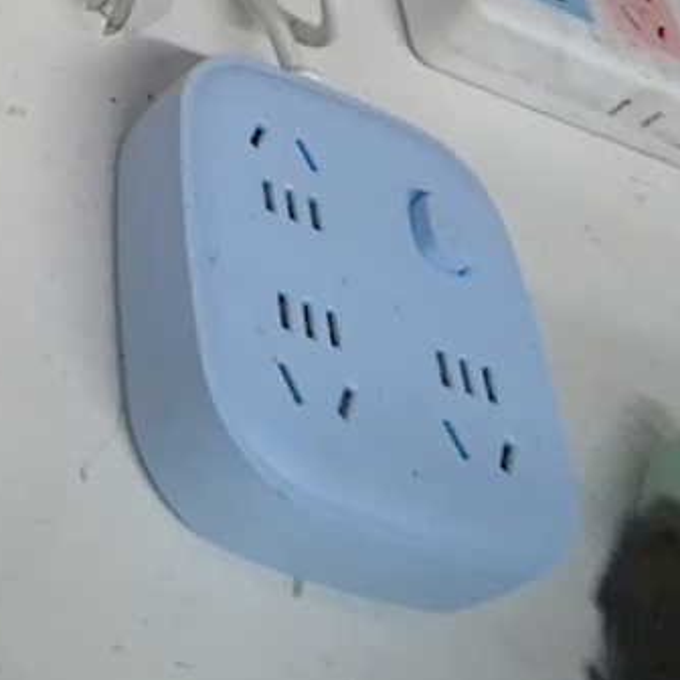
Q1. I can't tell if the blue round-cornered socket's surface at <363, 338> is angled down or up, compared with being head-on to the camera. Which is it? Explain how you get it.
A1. Normal (right, down, forward): [0.64, -0.41, -0.65]
Result: up

